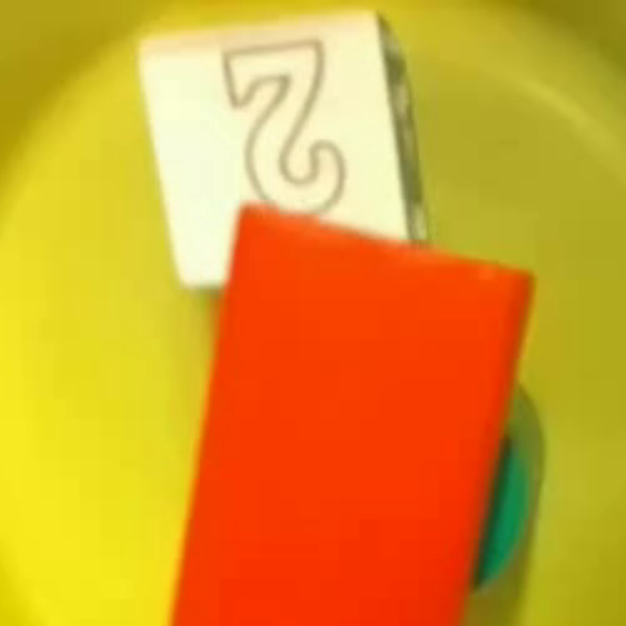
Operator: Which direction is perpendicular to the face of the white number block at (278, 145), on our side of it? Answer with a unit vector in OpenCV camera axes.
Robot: (-0.15, -0.04, -0.99)
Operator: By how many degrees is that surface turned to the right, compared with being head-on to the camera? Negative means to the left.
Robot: -9
